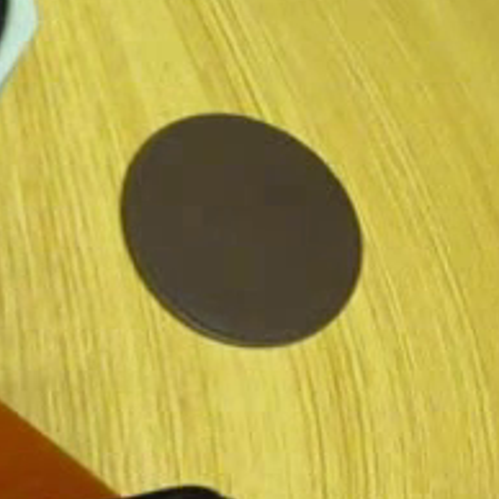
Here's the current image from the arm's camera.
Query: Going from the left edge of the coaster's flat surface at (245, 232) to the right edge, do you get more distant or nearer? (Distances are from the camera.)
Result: More distant
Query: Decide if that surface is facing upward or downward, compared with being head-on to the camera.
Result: Up
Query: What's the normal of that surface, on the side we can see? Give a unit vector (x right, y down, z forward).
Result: x=0.55, y=-0.39, z=-0.74
